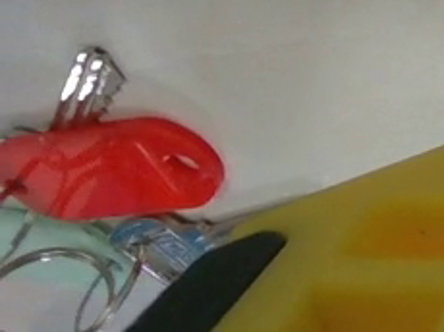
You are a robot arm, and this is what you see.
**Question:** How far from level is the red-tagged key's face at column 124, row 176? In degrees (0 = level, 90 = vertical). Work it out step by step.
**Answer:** Normal (right, down, forward): x=-0.48, y=0.67, z=-0.56
Up: x=-0.50, y=0.72, z=-0.49
Result: 5°.

